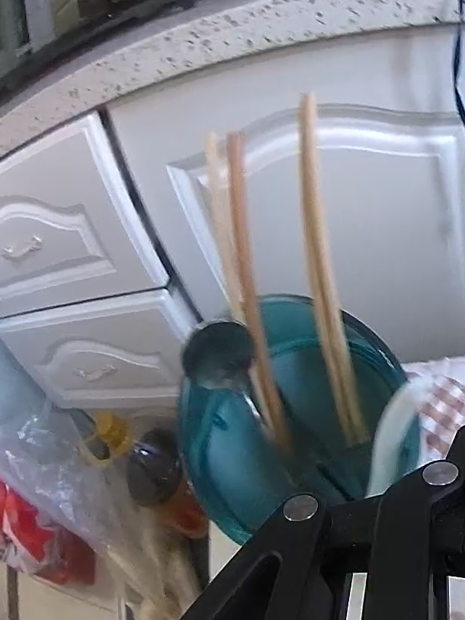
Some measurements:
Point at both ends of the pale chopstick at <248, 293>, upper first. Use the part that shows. <237, 132> and <285, 451>
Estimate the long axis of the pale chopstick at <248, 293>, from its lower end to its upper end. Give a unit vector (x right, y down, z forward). x=-0.18, y=-0.96, z=-0.21
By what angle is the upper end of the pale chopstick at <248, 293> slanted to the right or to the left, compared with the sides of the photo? 9° to the left
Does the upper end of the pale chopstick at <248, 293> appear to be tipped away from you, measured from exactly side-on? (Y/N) N
